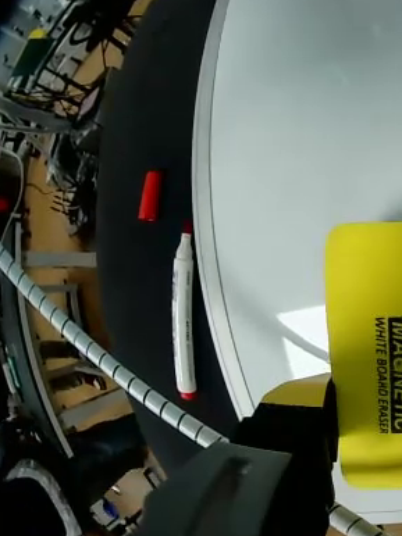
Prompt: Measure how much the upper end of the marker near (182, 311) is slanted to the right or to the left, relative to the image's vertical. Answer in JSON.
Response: {"direction": "none", "degrees": 0}

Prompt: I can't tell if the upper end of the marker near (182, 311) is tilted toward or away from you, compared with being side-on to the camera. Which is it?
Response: Toward

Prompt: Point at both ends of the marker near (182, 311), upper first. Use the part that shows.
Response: (188, 222) and (189, 400)

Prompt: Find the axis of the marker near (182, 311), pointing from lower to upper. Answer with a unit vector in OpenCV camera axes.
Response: x=0.09, y=-0.99, z=-0.09

